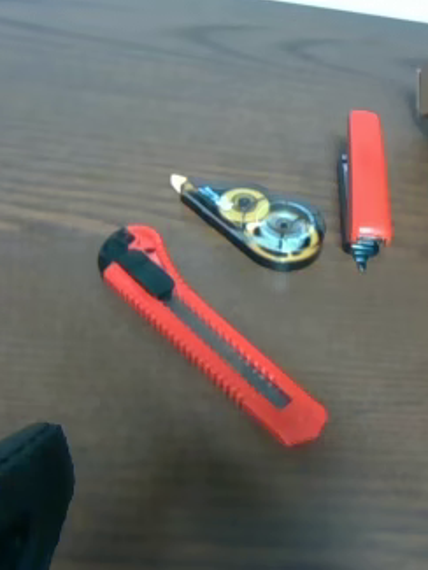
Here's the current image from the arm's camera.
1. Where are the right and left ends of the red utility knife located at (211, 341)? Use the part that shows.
(314, 438) and (105, 241)
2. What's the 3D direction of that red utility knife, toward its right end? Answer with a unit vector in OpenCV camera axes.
[0.66, 0.59, -0.46]
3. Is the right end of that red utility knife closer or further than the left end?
Closer.
